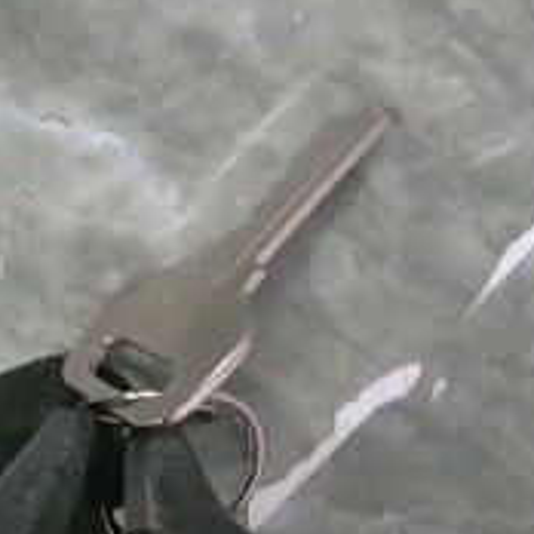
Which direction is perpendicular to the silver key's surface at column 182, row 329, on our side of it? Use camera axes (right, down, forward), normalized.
(-0.01, -0.43, -0.90)
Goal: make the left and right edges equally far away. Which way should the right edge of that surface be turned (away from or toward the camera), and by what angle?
turn it 5 degrees away from the camera
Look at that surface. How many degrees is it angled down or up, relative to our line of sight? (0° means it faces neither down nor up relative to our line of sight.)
23 degrees up
